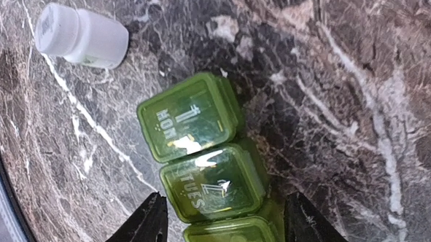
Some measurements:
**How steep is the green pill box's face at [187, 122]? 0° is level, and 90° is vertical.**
2 deg

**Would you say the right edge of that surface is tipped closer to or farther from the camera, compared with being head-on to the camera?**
closer

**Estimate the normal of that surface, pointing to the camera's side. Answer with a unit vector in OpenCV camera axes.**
x=-0.40, y=0.16, z=-0.90

